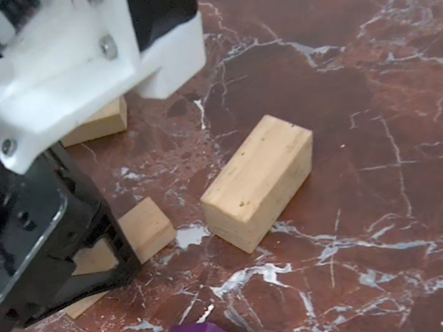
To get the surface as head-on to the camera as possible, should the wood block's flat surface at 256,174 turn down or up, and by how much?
turn it down by 40 degrees
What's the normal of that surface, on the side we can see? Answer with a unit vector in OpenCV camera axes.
(-0.17, -0.65, -0.74)
